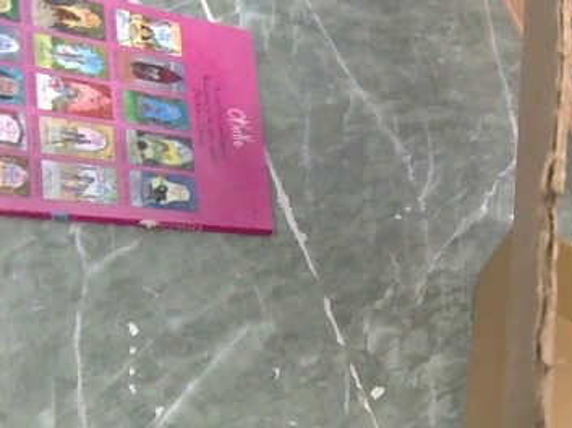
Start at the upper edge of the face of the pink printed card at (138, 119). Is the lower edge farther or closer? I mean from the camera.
Closer
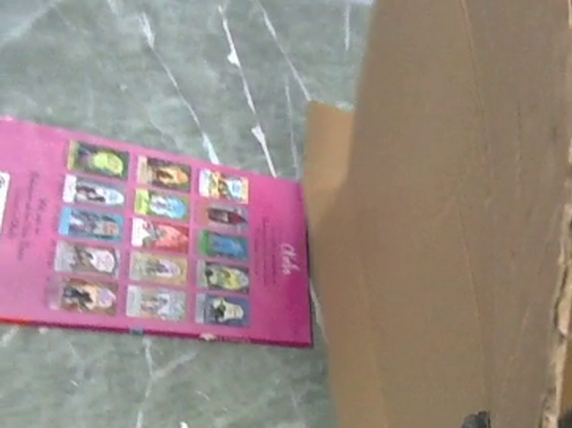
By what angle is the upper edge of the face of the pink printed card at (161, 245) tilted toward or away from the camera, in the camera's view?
33 deg away
